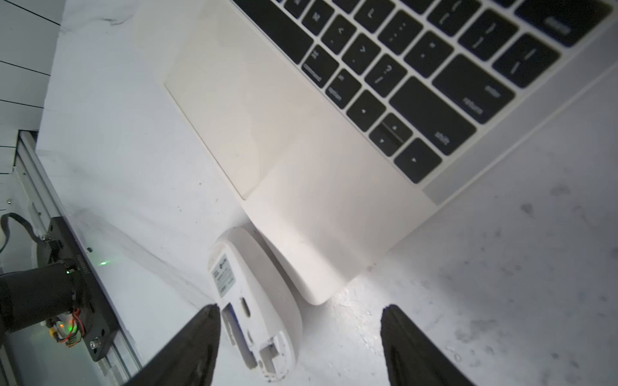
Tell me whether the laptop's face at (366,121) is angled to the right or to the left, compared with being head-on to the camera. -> to the left
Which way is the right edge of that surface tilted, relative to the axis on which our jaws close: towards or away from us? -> towards us
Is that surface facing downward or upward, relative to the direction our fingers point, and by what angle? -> 22 deg upward
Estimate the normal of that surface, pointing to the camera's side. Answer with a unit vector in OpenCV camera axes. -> [-0.40, 0.06, -0.92]
